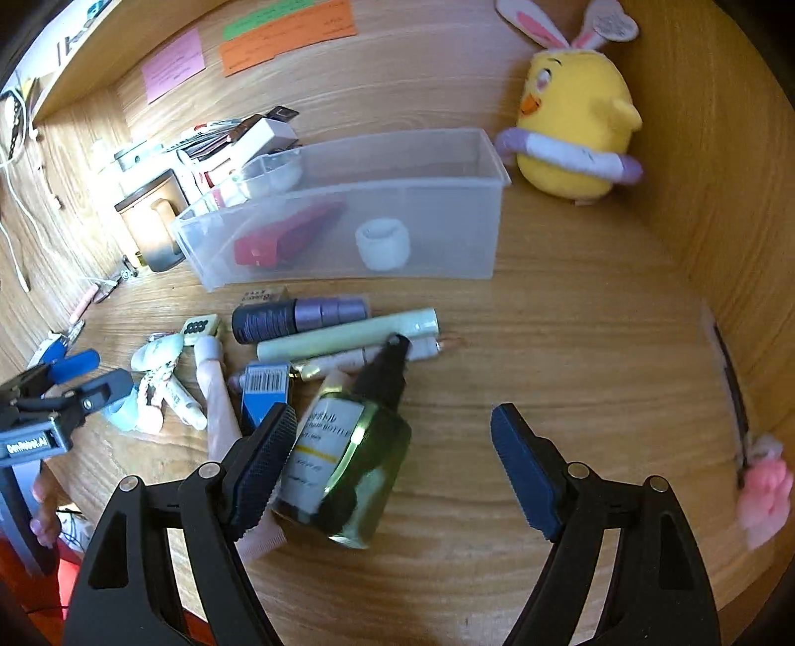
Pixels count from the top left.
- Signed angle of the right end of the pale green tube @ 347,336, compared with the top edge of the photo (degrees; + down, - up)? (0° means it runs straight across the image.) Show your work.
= Ends: right 436,317; left 257,355
Result: -12
